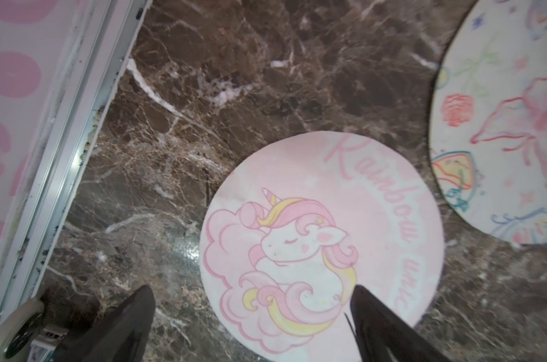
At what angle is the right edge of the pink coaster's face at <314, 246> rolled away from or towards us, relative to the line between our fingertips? towards by 2 degrees
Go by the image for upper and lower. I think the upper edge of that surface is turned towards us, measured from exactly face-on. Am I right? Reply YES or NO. YES
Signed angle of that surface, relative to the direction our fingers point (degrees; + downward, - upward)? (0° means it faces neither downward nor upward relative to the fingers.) -16
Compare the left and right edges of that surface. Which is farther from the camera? right
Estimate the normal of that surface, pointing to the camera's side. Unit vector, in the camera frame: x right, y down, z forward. (0.07, 0.20, -0.98)
